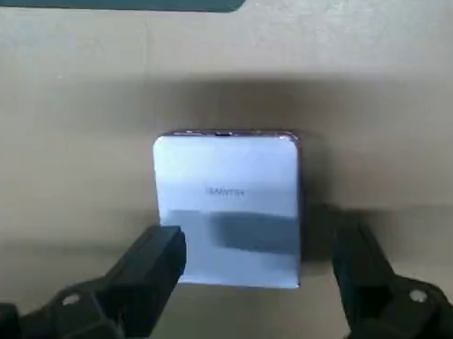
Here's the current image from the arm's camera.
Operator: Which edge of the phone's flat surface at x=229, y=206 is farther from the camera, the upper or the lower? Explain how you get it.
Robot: Normal (right, down, forward): [-0.23, 0.32, -0.92]
Result: The lower edge.
